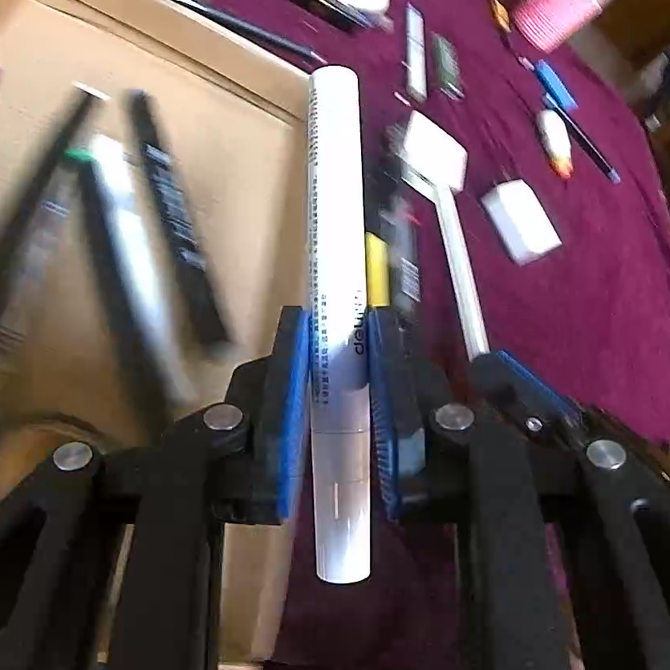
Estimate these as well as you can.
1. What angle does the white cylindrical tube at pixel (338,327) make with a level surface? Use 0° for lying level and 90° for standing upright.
13°
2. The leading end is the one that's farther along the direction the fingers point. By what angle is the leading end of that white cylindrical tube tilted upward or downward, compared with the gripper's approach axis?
55° up
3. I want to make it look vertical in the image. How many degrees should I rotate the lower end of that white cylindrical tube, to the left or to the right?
turn it 1° left
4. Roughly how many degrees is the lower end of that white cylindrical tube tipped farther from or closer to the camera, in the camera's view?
5° closer
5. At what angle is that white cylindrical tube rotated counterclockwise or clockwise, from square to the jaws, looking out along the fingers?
2° CCW
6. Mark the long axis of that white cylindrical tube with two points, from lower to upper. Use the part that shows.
(345,584) and (332,66)
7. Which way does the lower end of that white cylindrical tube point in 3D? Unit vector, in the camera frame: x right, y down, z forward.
x=0.02, y=1.00, z=-0.06
